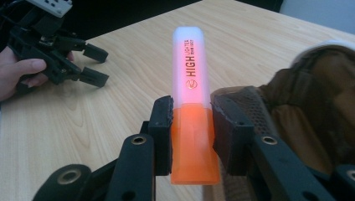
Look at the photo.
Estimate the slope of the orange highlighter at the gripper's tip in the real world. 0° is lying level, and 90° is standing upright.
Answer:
14 deg
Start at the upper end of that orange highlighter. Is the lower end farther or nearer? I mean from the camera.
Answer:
nearer
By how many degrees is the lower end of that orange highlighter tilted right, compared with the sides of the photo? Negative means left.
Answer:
3
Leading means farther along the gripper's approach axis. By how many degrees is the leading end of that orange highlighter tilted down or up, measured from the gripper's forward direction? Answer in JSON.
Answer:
{"direction": "up", "degrees": 42}
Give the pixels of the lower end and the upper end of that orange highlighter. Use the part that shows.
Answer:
(196, 184) and (188, 26)
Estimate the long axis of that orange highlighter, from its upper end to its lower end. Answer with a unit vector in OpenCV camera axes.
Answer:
(0.00, 0.87, -0.50)
